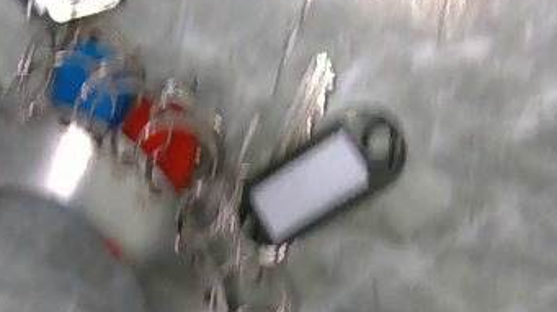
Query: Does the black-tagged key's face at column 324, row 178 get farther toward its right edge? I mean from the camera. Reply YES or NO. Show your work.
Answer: Normal (right, down, forward): (-0.34, 0.06, -0.94)
Result: NO
